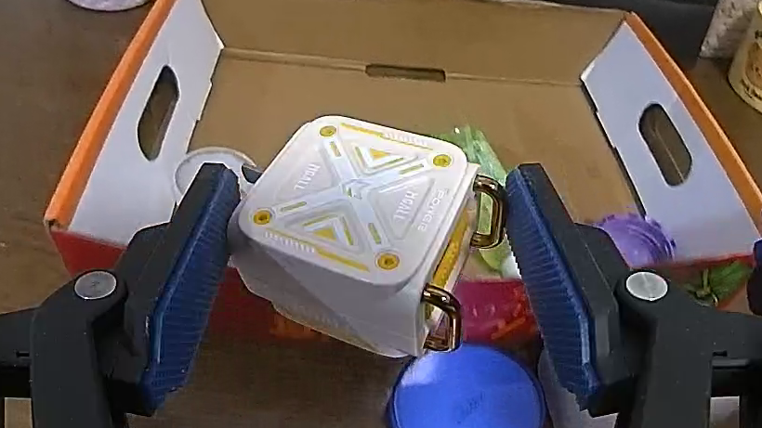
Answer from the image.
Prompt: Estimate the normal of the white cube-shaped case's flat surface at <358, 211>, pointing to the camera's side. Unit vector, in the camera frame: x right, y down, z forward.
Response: [-0.04, -0.51, -0.86]

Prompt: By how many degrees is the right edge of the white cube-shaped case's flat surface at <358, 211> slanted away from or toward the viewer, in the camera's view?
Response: toward by 5 degrees

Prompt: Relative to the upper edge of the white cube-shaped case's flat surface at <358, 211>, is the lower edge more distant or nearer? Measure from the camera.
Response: nearer

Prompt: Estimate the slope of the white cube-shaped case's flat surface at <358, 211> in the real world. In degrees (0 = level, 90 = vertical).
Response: 14 degrees

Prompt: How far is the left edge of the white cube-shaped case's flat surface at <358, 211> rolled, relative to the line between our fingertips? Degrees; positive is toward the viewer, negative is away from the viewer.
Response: -4

